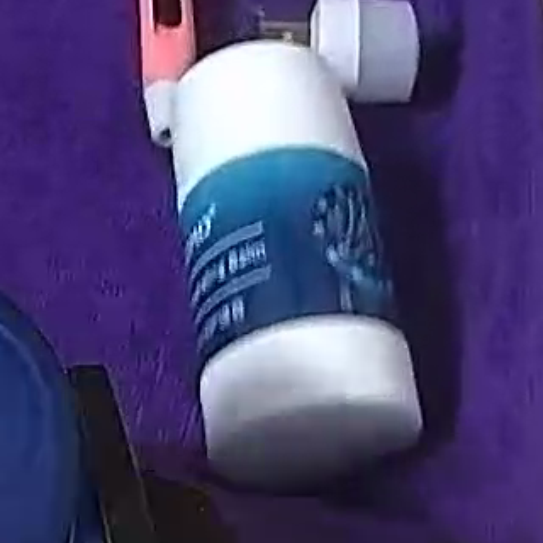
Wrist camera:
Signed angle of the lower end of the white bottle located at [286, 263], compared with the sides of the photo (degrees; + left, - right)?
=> -8
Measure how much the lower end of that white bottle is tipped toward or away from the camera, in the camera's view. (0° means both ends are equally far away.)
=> toward the camera by 31°
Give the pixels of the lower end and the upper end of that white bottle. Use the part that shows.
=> [312, 486] and [250, 42]
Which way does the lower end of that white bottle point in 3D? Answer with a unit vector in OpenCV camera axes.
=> (0.12, 0.87, -0.48)
